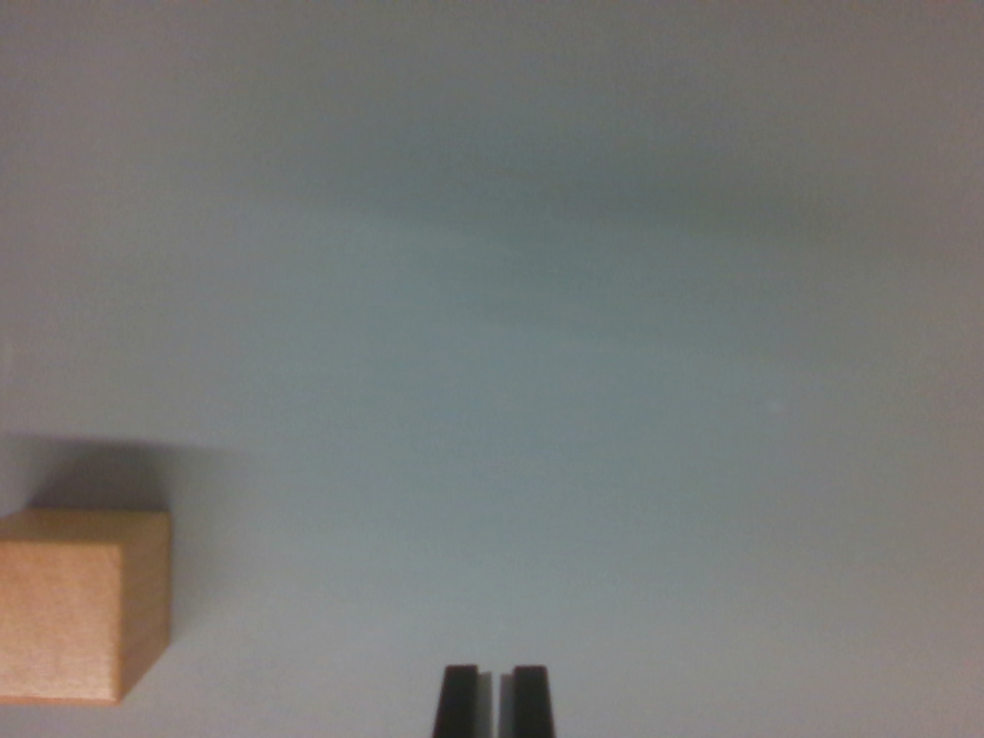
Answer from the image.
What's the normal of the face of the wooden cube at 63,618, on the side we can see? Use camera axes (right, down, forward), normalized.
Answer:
x=0.08, y=0.04, z=-1.00
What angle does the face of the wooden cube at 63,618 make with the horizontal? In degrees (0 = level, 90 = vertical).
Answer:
1°
